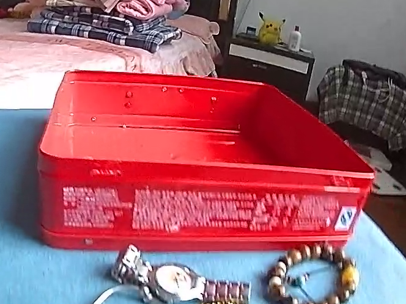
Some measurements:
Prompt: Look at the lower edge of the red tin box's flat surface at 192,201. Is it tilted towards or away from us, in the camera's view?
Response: Away from us.

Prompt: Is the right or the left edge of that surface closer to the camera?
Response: The left edge.

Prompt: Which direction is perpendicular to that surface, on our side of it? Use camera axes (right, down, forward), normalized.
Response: [0.24, 0.42, -0.88]

